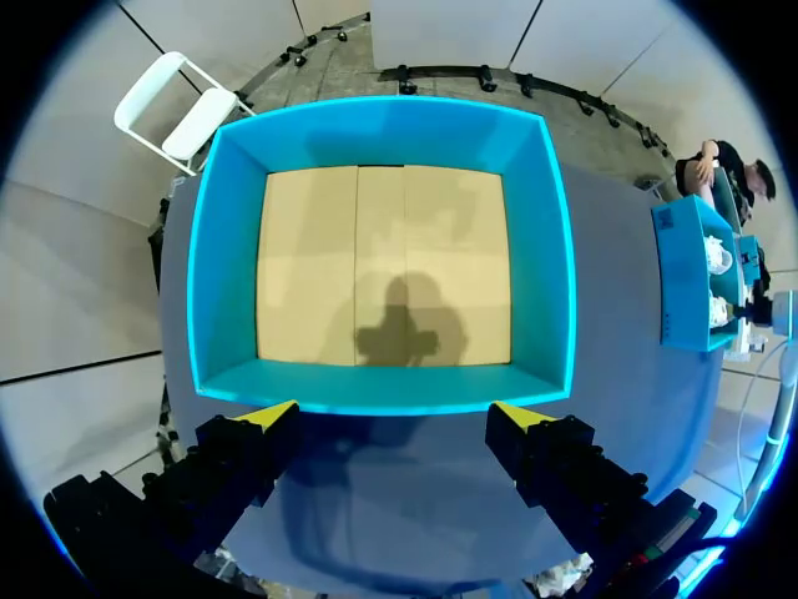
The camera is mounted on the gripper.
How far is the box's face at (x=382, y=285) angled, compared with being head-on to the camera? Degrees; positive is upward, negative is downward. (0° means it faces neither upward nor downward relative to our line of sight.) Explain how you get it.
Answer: Normal (right, down, forward): (0.02, -0.02, -1.00)
Result: 4
